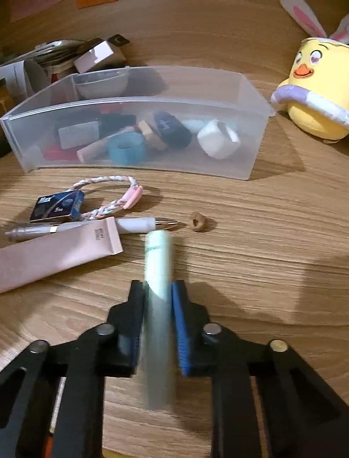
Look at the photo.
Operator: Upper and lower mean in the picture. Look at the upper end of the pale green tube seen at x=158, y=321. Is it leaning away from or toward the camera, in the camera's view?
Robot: Away from the camera
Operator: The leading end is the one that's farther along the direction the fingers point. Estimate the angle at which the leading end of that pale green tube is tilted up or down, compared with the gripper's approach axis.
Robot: Up by 45°
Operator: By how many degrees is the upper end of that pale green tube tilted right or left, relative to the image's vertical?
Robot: 0°
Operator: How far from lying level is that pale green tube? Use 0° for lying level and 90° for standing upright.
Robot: 6°
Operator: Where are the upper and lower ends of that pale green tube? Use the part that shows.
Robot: x=158, y=230 and x=158, y=409
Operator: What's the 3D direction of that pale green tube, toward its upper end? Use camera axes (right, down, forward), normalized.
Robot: [-0.04, -0.85, 0.53]
